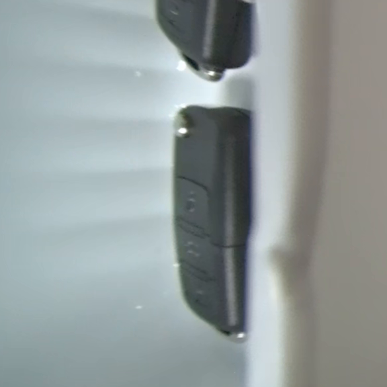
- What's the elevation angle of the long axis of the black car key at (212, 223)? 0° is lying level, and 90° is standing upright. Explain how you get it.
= Ends: lower (217, 342); upper (207, 106)
Axis, upper to lower (right, down, forward): [0.04, 0.98, 0.18]
Up: [-0.90, 0.14, -0.42]
Result: 1 deg
